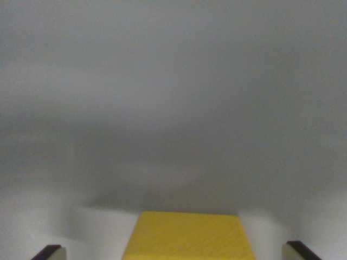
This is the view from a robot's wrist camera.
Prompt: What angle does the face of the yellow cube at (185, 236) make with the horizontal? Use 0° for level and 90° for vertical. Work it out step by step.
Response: Normal (right, down, forward): x=0.04, y=-0.99, z=-0.11
Up: x=-0.02, y=0.11, z=-0.99
Result: 90°

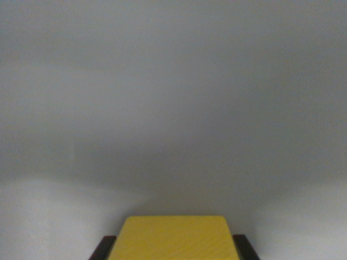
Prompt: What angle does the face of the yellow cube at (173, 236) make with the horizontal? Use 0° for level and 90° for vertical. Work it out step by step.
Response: Normal (right, down, forward): x=-0.01, y=-0.98, z=-0.21
Up: x=-0.02, y=0.11, z=-0.99
Result: 84°

